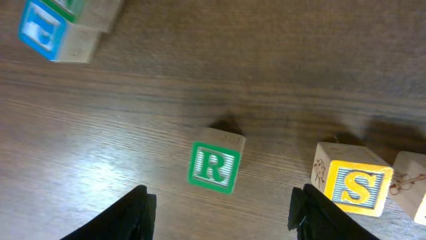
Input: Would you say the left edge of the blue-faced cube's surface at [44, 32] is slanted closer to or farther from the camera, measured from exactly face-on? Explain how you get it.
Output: Normal (right, down, forward): x=-0.20, y=0.25, z=-0.95
Result: Farther from the camera.
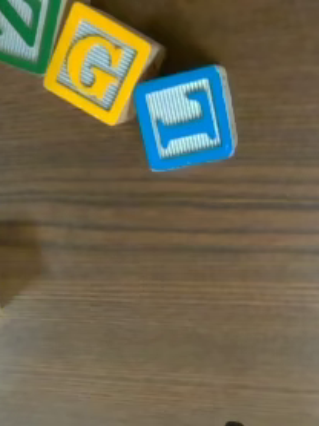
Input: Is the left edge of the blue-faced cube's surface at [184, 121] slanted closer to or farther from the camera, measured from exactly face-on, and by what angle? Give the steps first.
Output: Normal (right, down, forward): x=-0.18, y=0.25, z=-0.95
Result: Farther from the camera by 7°.
